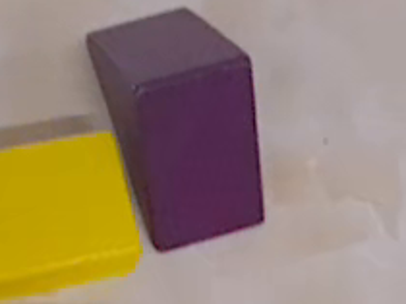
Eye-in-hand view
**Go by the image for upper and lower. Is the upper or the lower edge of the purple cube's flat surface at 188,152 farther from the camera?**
the lower edge

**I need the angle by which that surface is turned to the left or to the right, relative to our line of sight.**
to the right by 21°

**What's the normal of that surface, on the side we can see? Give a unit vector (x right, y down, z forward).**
[0.35, 0.35, -0.87]

